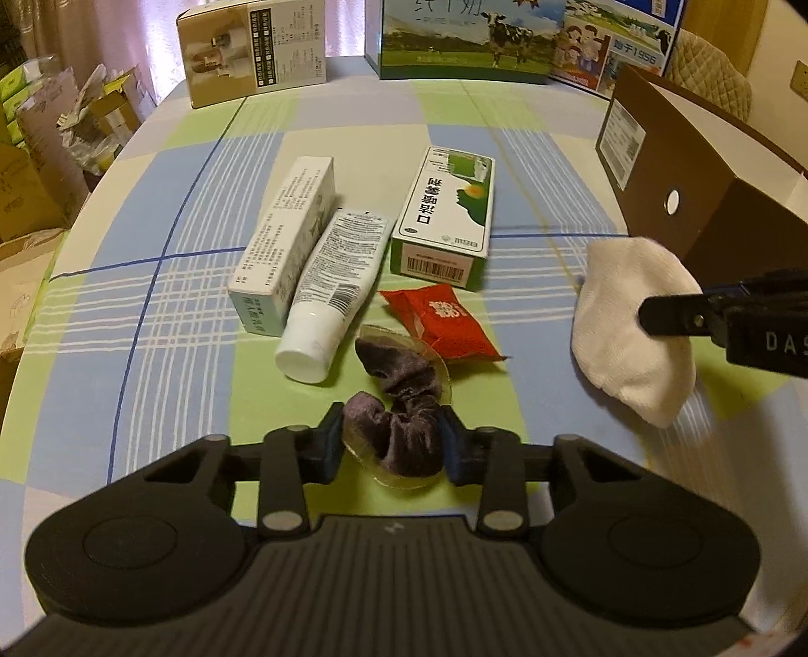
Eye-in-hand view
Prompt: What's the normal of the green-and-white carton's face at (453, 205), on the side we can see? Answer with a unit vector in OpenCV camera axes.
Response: (0.07, -0.53, -0.84)

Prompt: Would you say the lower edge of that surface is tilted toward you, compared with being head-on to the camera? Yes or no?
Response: yes

